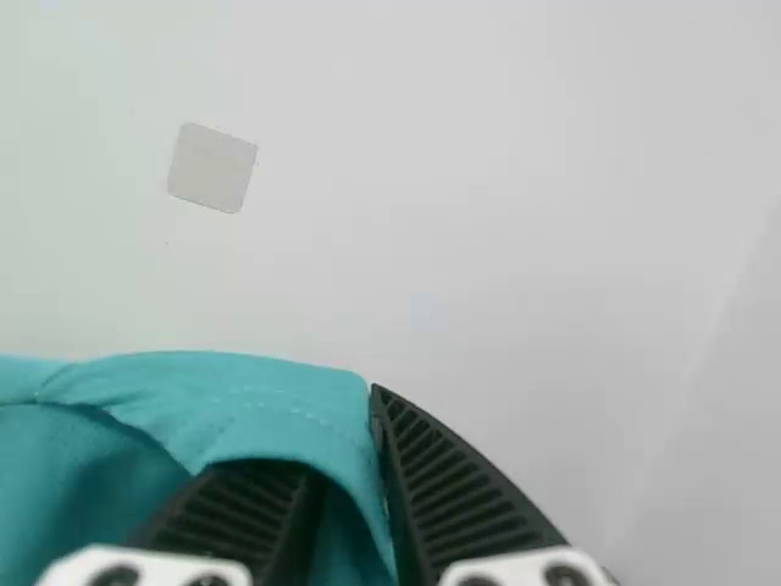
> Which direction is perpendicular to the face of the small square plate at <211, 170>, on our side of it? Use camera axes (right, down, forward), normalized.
[0.20, 0.30, -0.93]
